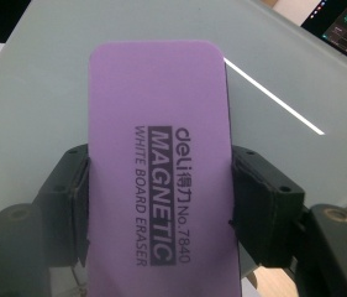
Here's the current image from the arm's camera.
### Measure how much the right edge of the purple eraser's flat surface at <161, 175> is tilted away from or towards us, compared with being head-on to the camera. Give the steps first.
Normal (right, down, forward): (0.09, -0.10, -0.99)
Result: 2° away.

